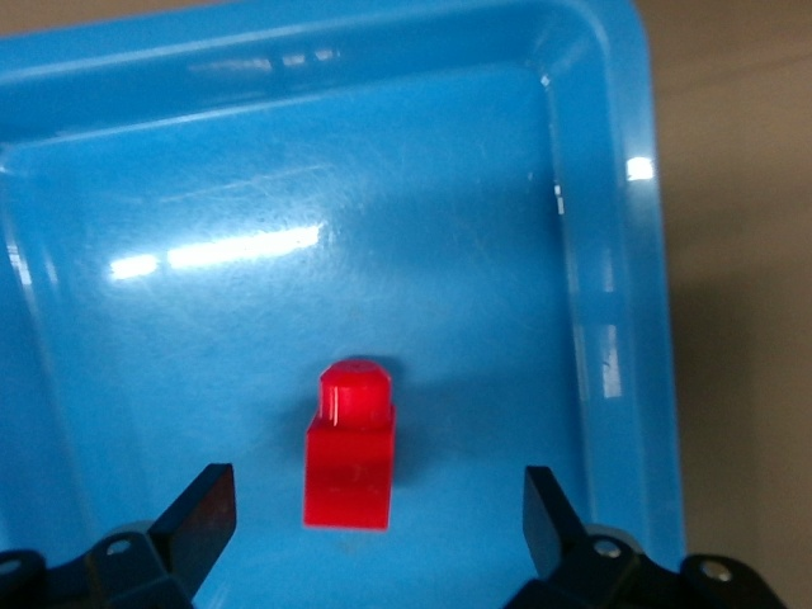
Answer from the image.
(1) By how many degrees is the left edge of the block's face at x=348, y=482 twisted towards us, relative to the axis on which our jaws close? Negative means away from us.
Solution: 1
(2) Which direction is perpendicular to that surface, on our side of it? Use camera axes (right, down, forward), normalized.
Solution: (0.01, 0.02, -1.00)
